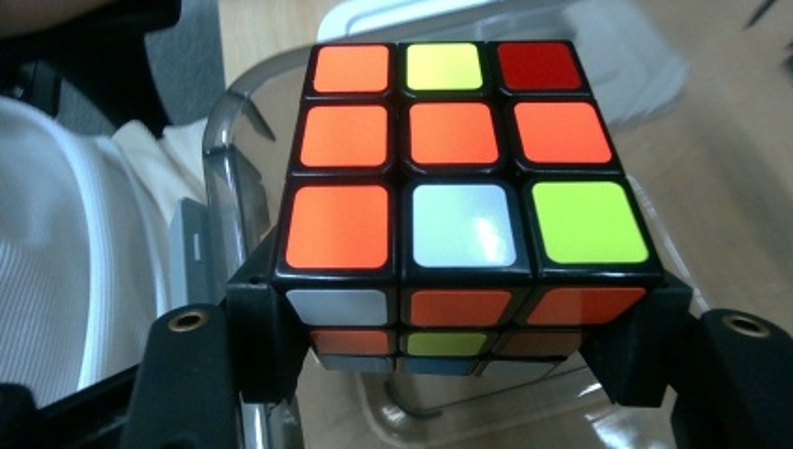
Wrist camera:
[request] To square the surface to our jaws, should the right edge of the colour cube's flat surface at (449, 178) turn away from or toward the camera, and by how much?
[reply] turn it away from the camera by 1°
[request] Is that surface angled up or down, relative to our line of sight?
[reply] up
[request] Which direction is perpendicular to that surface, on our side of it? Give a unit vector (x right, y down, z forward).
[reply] [-0.01, -0.49, -0.87]
